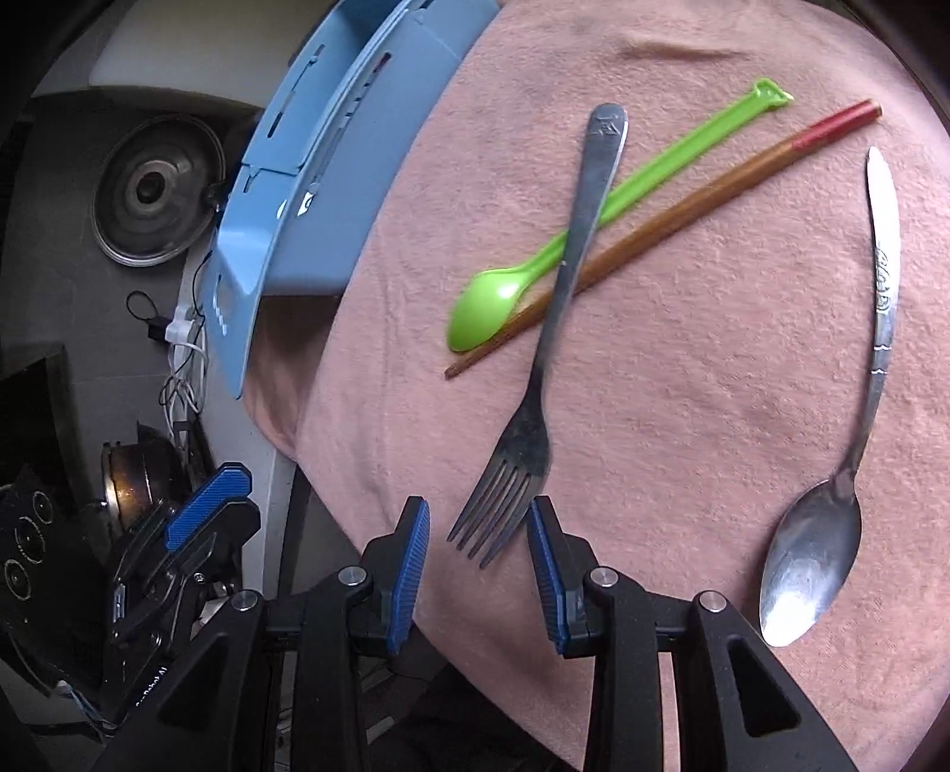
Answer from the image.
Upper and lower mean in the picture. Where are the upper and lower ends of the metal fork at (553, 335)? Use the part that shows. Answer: (608, 103) and (480, 567)
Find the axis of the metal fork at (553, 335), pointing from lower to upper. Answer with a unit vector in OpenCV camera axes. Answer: x=0.25, y=-0.95, z=-0.20
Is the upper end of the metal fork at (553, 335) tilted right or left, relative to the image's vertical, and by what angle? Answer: 16 deg right
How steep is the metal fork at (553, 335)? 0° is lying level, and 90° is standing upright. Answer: 0 deg
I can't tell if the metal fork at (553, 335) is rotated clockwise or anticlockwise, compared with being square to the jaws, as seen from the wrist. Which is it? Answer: clockwise
